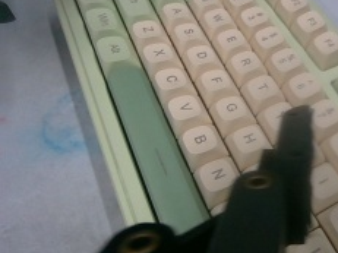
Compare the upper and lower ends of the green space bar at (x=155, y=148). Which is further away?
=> the upper end
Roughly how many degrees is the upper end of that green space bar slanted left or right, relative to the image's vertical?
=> 21° left
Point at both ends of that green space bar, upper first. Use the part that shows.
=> (x=123, y=63) and (x=186, y=230)
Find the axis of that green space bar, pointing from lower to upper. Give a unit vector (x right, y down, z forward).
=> [-0.29, -0.76, 0.58]
